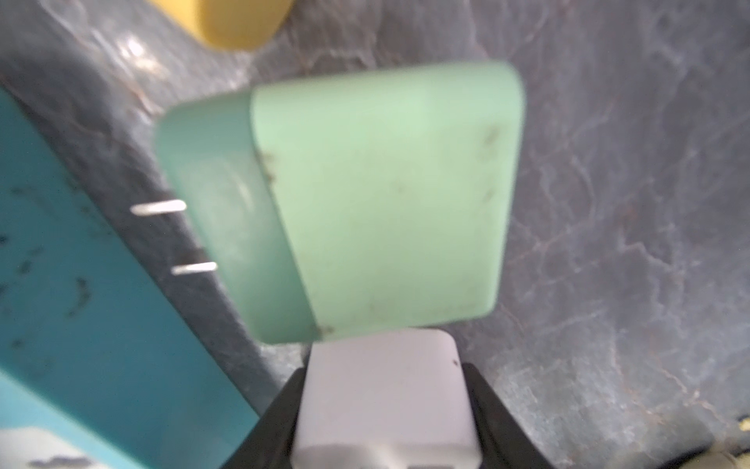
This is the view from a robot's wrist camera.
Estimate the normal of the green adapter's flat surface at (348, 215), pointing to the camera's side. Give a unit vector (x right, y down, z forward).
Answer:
x=0.06, y=0.51, z=-0.86
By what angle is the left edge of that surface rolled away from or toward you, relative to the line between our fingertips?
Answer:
4 degrees toward me
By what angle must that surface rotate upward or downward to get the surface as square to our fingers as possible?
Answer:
Turn it 3 degrees upward
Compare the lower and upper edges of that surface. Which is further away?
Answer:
The lower edge
